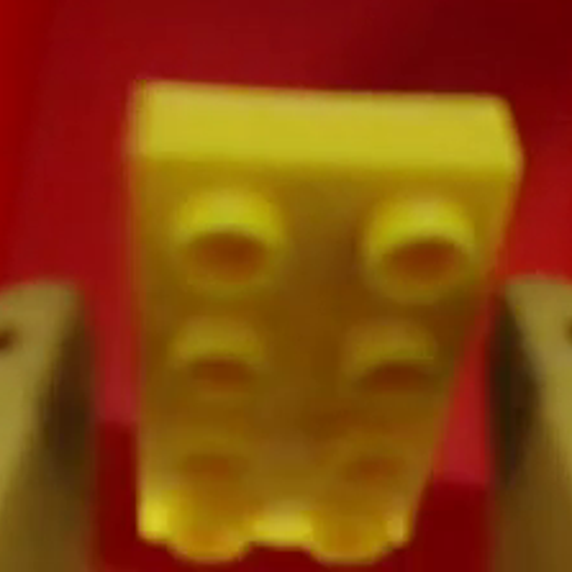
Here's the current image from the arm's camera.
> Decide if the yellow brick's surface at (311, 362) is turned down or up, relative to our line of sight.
Down.
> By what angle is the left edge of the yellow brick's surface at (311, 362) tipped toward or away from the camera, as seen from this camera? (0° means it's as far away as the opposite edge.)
Toward by 3°.
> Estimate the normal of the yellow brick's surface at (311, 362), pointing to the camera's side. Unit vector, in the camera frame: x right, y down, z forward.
[0.01, 0.73, -0.68]
